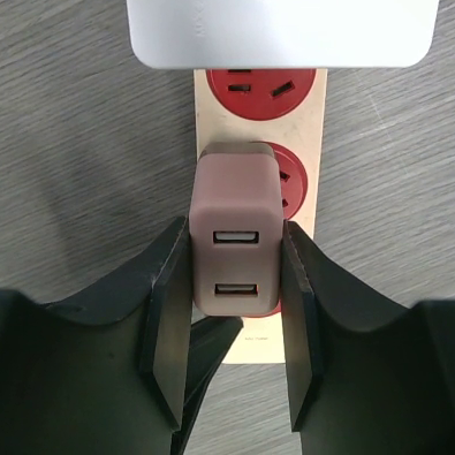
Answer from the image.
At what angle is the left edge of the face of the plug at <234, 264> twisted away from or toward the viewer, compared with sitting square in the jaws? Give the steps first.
Normal (right, down, forward): x=-0.07, y=0.45, z=-0.89
Line between the fingertips: x=1.00, y=0.01, z=-0.04
Result: Away by 2°

